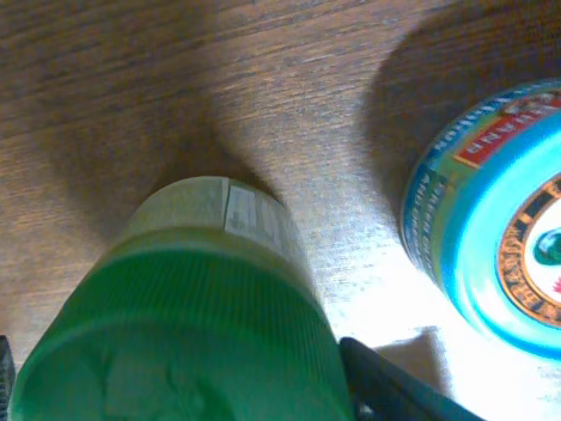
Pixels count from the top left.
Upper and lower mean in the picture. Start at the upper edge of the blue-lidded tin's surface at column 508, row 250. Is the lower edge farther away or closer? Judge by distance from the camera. farther away
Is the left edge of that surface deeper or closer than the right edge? closer
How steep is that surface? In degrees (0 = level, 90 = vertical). 3 degrees
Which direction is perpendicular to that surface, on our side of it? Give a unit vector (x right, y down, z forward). [0.13, 0.33, -0.94]
